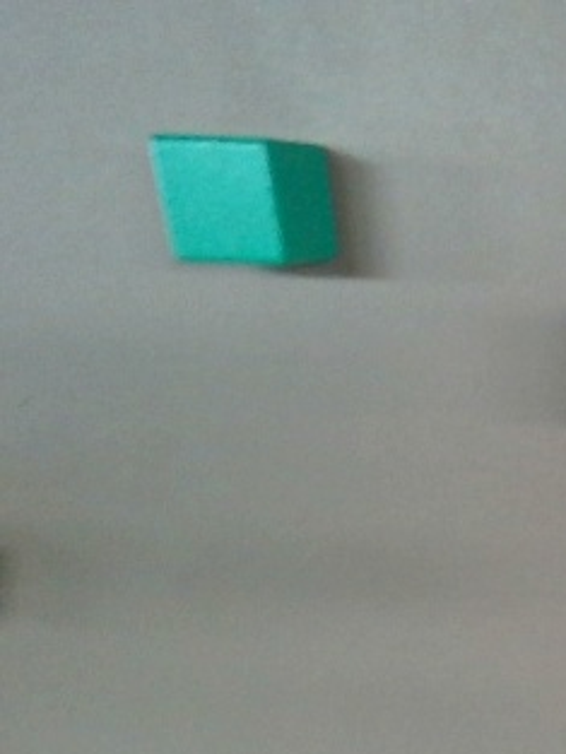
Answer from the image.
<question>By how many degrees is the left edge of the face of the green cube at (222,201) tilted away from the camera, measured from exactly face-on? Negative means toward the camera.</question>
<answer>30</answer>
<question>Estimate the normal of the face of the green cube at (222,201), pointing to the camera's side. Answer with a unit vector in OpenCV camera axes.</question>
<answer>x=-0.46, y=0.21, z=-0.86</answer>
